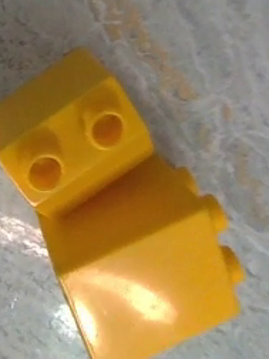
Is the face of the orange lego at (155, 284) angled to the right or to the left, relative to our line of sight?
To the right

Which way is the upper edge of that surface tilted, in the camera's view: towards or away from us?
Towards us

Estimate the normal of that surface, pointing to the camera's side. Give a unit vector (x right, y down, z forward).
(0.30, 0.43, -0.85)

